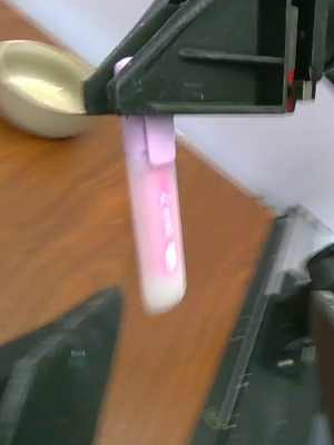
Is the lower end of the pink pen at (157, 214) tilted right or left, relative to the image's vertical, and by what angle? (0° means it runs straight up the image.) Right by 6 deg
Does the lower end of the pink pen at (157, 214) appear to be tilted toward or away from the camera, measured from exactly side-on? Away
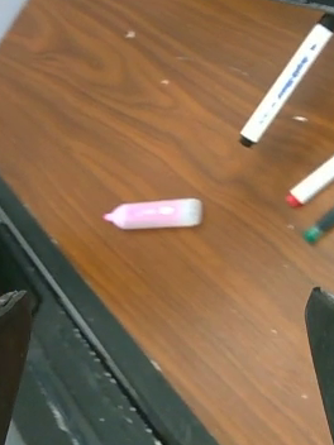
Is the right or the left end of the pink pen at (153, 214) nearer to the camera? Right
